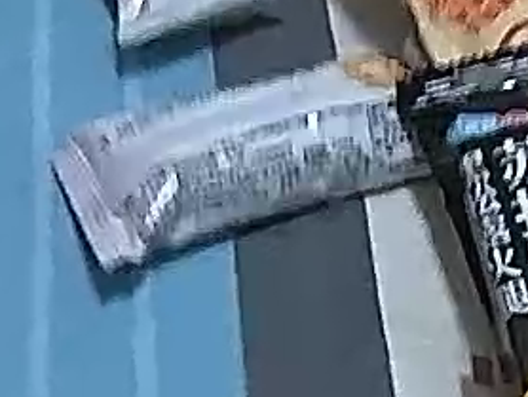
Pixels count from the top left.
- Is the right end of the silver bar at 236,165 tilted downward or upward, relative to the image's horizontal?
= upward
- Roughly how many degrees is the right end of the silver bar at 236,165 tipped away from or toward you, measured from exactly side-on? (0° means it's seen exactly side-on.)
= 19° away from me
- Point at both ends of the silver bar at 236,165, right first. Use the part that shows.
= 408,115 and 65,219
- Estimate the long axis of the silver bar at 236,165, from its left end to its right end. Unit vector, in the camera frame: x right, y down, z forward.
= x=0.90, y=-0.28, z=0.32
